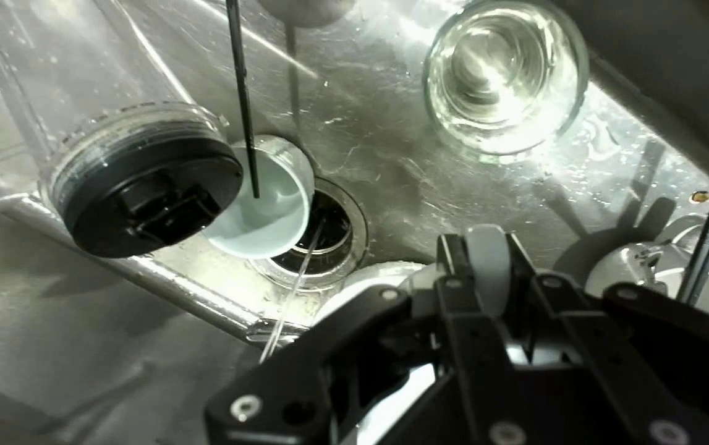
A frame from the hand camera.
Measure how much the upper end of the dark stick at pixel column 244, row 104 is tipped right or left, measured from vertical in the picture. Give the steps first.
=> Ends: upper column 231, row 0; lower column 256, row 198
Result: 7 deg left
